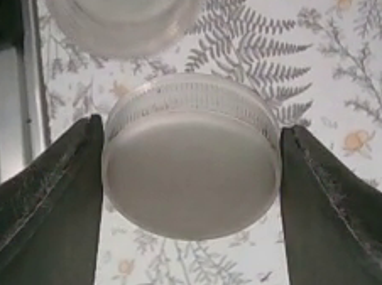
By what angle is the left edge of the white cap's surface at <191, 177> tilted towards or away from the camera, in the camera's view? away by 4°
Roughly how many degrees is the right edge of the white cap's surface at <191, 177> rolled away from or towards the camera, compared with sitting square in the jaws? towards by 2°
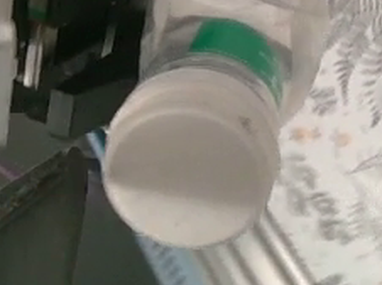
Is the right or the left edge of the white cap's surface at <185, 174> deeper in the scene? left
